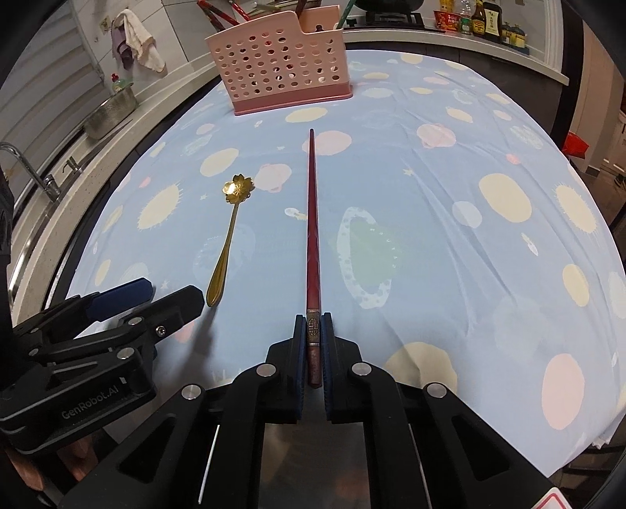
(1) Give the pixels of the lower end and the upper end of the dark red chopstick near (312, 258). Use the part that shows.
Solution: (314, 387) and (311, 129)
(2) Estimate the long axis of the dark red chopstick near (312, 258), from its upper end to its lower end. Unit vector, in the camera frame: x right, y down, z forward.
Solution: [0.01, 0.82, -0.58]
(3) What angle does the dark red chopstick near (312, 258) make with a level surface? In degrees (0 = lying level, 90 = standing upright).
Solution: 2 degrees
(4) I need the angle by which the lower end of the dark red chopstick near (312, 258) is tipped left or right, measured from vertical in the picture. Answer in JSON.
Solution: {"direction": "right", "degrees": 1}
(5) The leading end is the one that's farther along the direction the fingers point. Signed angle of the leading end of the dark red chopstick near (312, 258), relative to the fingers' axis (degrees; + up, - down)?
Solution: 42
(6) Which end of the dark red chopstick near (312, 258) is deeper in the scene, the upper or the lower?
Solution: the upper end
